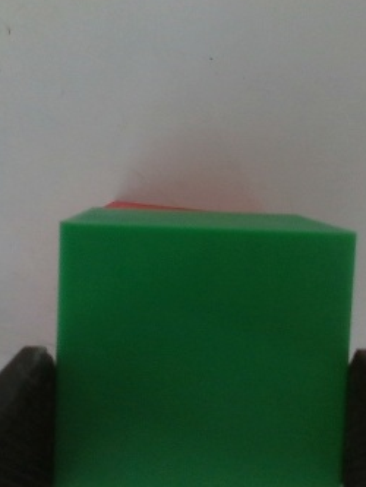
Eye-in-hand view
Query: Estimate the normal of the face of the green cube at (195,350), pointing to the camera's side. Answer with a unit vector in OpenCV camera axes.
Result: [0.06, 0.06, -1.00]
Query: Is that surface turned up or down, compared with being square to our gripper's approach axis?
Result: up
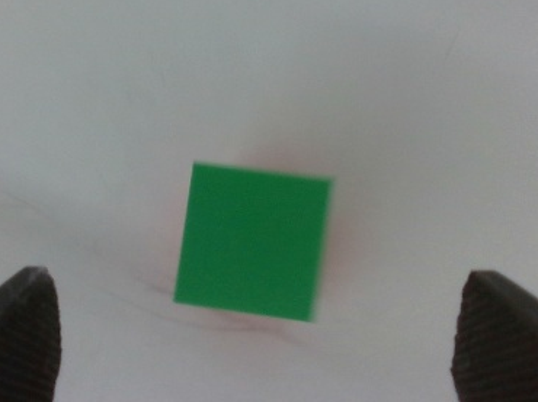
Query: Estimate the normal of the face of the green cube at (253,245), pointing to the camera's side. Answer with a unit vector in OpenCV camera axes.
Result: [-0.01, -0.04, -1.00]
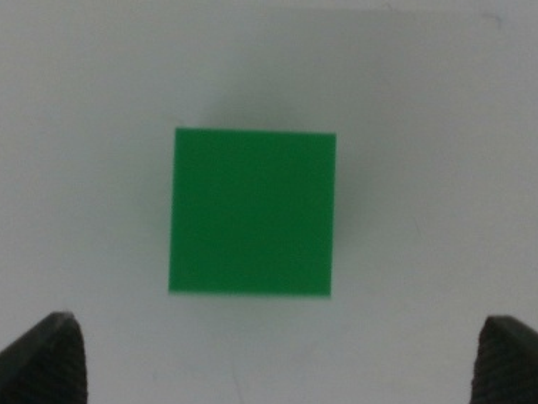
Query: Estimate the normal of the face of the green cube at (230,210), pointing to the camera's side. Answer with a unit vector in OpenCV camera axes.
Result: [0.21, 0.09, -0.97]
